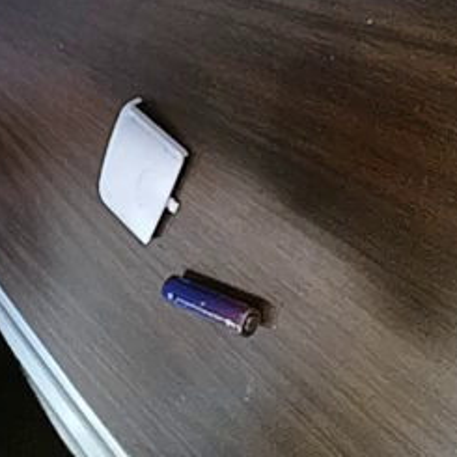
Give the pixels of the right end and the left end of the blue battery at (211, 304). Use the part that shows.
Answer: (258, 324) and (164, 284)
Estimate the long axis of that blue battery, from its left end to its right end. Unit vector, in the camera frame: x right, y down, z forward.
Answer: x=0.73, y=0.22, z=-0.65
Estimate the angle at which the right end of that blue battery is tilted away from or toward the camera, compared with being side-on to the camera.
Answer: 40° toward
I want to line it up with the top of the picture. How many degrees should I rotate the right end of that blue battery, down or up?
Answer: turn it 23° up
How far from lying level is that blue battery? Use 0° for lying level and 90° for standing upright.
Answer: 1°
